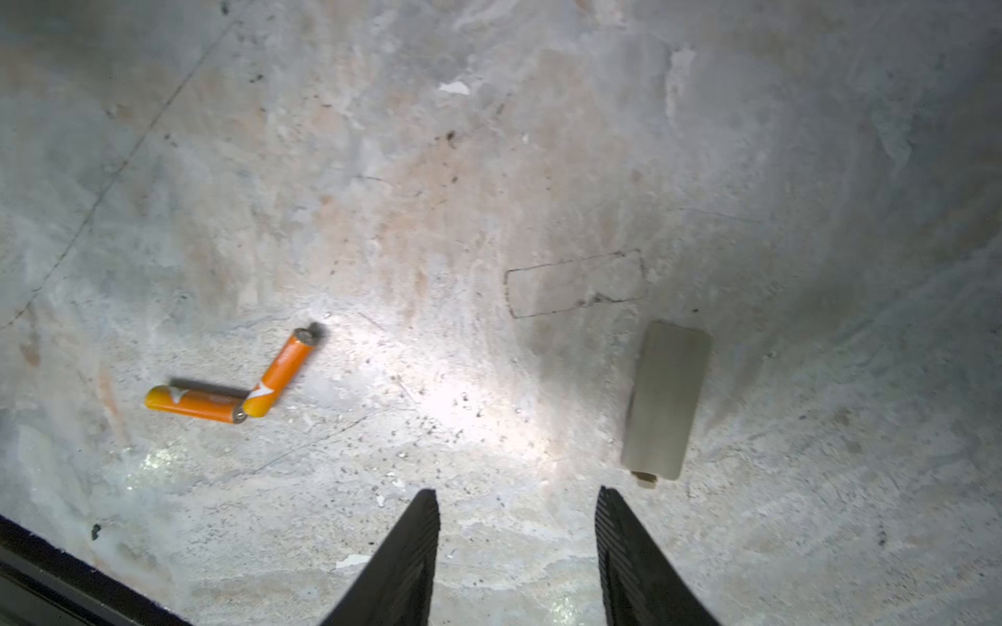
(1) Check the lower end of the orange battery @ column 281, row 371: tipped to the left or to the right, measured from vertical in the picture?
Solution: Left.
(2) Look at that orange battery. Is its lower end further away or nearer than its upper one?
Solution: Further away.
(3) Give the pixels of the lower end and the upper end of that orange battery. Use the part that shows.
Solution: column 250, row 416 and column 309, row 331
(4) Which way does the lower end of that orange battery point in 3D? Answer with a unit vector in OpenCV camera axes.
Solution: x=-0.63, y=0.75, z=0.20
